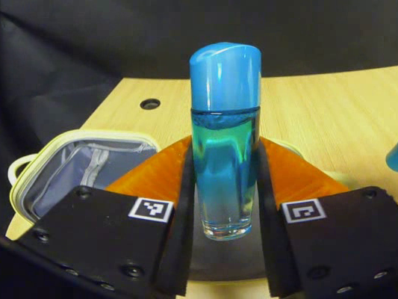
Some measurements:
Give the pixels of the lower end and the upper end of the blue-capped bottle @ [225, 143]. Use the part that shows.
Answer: [228, 240] and [223, 43]
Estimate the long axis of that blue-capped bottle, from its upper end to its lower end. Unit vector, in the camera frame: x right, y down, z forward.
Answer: x=0.04, y=0.91, z=0.41
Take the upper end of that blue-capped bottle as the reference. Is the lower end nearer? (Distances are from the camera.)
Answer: No.
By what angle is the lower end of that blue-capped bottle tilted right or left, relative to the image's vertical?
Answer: Right by 2 degrees.
